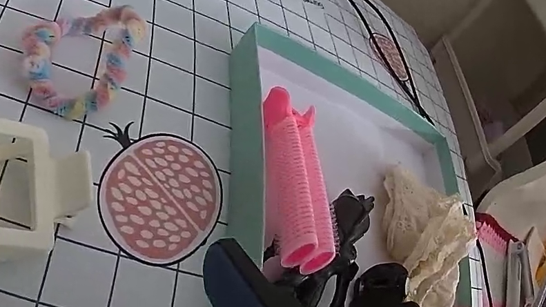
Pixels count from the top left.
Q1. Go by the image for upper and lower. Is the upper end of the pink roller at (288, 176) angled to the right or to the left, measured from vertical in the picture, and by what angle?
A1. 8° to the left

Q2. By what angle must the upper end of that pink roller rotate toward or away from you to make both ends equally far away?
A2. Turn it 44° toward me

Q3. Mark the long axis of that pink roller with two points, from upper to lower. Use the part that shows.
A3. (272, 87) and (296, 266)

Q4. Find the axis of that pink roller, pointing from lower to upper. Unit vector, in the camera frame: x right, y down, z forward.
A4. [-0.10, -0.69, 0.71]

